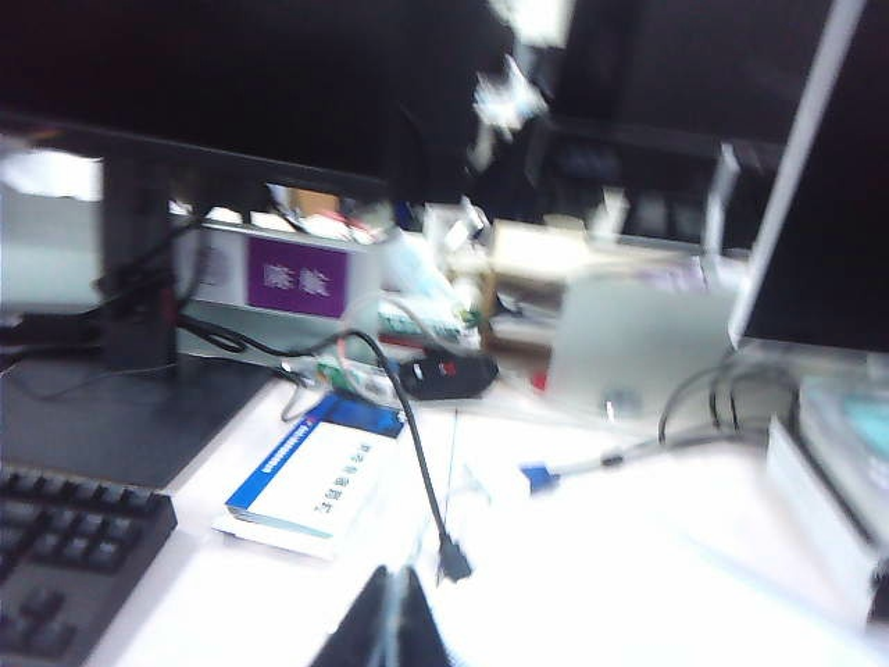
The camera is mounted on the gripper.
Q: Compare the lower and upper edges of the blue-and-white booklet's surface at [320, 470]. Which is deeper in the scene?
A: The upper edge
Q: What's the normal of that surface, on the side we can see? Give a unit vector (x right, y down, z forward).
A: [0.12, -0.90, -0.41]
